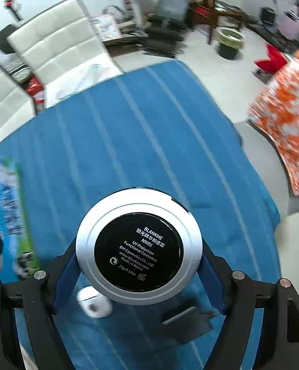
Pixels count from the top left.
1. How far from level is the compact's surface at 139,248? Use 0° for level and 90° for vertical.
12 degrees.
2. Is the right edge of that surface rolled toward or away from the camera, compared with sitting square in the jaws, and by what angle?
1 degree toward the camera.
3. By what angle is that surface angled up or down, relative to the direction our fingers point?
14 degrees up.
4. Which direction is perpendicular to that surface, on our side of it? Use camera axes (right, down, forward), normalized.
x=0.03, y=-0.03, z=-1.00
